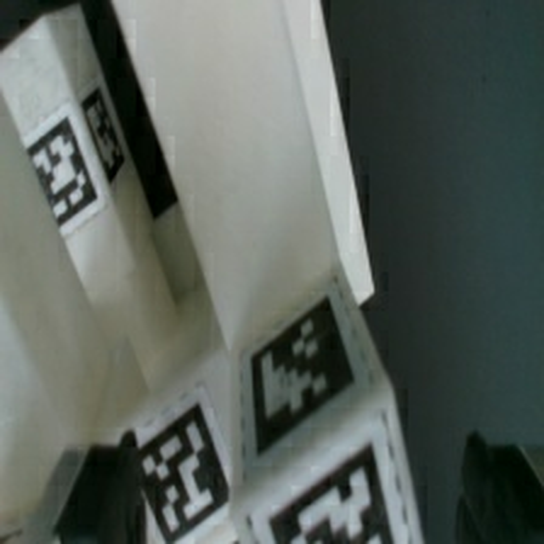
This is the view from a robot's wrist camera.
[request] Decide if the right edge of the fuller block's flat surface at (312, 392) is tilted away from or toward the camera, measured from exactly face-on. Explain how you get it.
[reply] Normal (right, down, forward): (-0.40, -0.79, -0.47)
Result: Toward the camera
